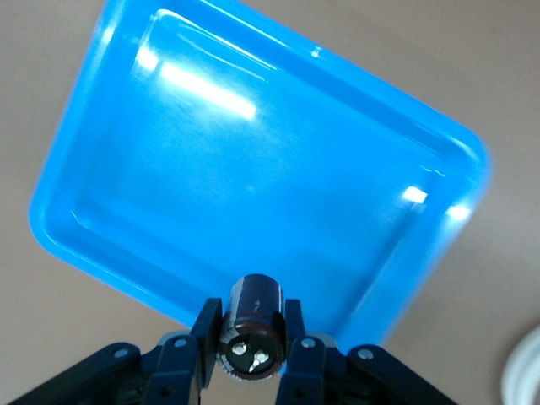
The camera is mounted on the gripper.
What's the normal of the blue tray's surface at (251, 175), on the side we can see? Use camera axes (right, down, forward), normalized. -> (-0.06, 0.18, -0.98)
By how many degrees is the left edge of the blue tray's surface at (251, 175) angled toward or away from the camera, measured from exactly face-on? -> 7 deg away
